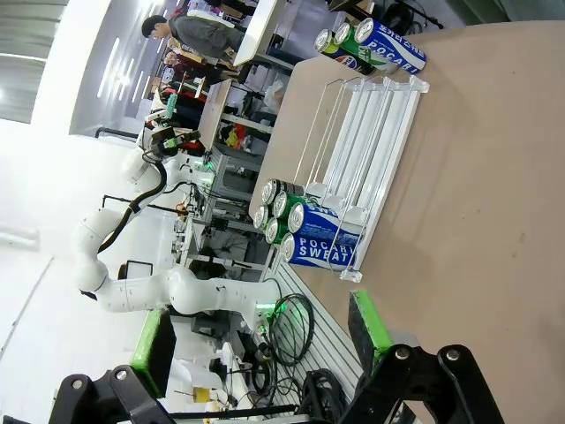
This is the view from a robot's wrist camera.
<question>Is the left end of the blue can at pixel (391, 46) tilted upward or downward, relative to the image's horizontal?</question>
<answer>Up</answer>
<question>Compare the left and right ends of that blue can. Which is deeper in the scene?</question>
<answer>Right</answer>
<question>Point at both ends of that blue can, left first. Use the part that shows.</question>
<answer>(357, 26) and (423, 67)</answer>
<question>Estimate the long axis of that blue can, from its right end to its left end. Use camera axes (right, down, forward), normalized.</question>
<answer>[-0.89, -0.22, -0.40]</answer>
